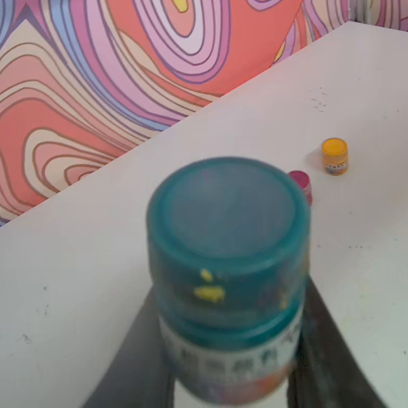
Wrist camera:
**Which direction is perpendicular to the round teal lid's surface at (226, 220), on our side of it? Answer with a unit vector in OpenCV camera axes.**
[-0.06, -0.76, -0.65]

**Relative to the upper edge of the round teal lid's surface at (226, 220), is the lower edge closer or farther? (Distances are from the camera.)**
Closer

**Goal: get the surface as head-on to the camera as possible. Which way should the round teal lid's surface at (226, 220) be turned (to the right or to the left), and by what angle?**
Turn it 3 degrees right

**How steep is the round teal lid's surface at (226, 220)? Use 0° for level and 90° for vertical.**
12 degrees

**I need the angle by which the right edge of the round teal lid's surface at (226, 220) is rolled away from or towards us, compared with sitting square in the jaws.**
2 degrees towards

